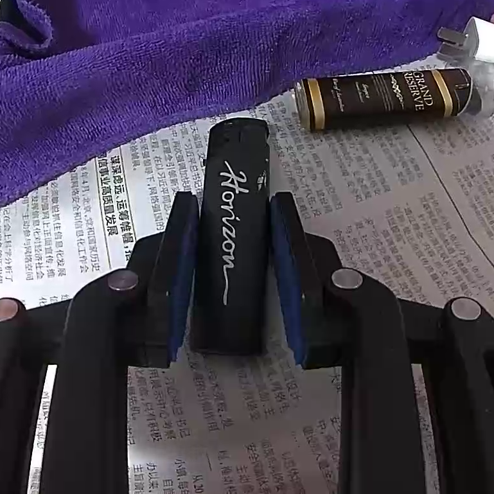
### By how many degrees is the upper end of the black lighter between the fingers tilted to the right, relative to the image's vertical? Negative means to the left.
3

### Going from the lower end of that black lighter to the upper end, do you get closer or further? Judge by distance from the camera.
Further.

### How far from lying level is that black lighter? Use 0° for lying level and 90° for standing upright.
4 degrees.

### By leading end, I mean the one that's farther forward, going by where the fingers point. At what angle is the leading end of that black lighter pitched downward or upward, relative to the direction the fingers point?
41 degrees upward.

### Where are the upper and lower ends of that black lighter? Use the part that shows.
(241,117) and (227,354)

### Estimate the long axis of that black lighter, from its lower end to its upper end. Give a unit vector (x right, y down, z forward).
(0.04, -0.97, 0.23)

